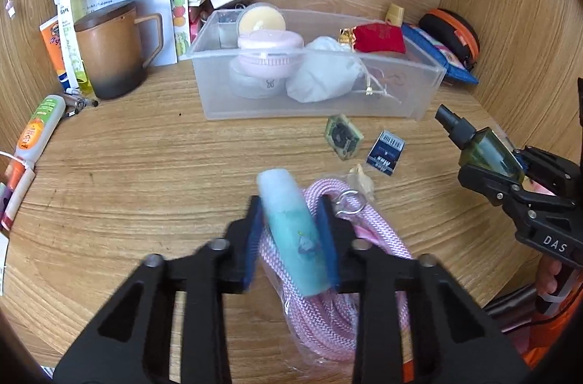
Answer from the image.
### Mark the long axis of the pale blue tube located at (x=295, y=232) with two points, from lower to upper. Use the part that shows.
(x=321, y=293) and (x=269, y=169)

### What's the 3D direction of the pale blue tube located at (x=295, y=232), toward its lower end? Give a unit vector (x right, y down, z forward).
[0.36, 0.82, -0.44]

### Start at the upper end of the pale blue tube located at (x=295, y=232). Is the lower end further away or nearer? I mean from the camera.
nearer

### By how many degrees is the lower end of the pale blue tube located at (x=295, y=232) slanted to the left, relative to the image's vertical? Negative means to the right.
-23

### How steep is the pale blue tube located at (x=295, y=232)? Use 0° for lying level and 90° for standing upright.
1°

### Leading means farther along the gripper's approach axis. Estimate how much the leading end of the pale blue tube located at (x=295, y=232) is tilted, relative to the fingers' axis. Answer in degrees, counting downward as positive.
-35

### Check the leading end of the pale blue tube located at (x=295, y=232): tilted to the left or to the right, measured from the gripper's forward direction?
left

